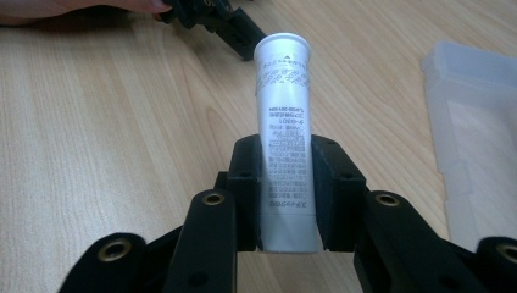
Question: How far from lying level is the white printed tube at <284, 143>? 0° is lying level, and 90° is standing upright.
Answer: 13°

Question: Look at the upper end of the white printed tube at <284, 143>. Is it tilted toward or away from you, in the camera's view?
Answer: away from me

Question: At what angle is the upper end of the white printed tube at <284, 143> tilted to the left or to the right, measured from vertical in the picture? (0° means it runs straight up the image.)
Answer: to the left by 1°

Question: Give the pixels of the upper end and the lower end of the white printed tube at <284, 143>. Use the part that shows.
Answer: <282, 33> and <285, 252>

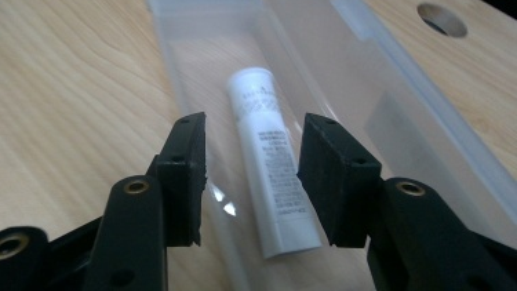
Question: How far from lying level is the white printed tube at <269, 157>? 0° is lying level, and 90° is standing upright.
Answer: 2°

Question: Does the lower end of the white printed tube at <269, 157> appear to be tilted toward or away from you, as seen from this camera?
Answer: toward me

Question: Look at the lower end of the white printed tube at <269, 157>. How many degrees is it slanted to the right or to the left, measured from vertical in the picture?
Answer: to the right by 14°

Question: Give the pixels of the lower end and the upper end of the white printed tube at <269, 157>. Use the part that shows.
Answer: <292, 252> and <247, 68>

